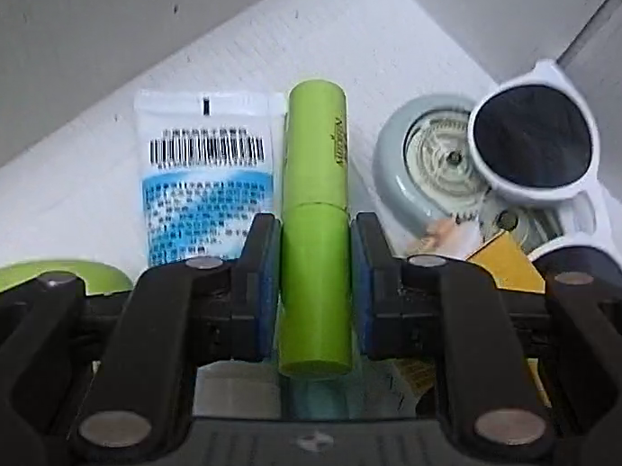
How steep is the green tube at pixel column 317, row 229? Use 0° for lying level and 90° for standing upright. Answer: 18 degrees
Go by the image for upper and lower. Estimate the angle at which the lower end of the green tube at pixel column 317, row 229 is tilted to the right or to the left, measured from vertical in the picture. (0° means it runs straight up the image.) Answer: 2 degrees right
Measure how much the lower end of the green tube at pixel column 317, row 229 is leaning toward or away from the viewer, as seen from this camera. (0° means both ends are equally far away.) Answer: 37 degrees toward
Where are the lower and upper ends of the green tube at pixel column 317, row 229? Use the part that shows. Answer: column 322, row 379 and column 312, row 79
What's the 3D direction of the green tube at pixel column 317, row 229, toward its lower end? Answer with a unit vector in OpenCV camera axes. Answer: [0.02, 0.82, -0.57]
